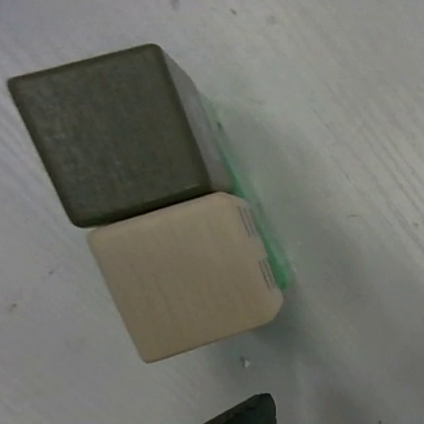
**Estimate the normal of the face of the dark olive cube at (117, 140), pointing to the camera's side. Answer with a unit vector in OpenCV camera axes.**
x=-0.21, y=-0.02, z=-0.98

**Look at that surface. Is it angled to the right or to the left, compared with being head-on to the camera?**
left

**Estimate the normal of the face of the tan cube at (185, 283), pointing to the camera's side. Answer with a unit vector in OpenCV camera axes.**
x=-0.19, y=-0.03, z=-0.98

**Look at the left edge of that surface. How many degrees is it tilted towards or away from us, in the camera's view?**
away by 14°

